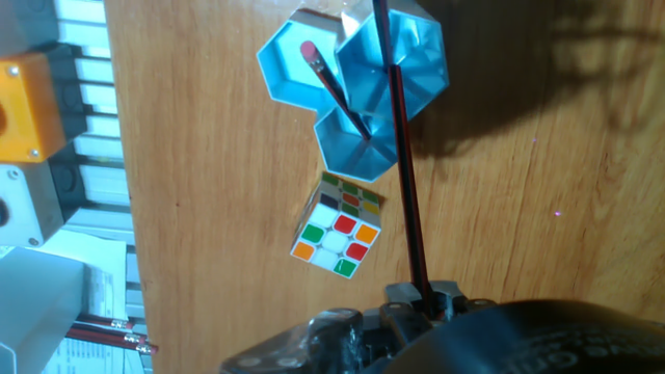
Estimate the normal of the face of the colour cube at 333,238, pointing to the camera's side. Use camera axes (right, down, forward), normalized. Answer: x=-0.04, y=0.45, z=-0.89
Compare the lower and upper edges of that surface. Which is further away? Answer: The lower edge.
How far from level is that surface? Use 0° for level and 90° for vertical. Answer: 0°.
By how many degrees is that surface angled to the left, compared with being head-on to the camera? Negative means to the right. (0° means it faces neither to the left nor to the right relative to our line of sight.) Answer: 2
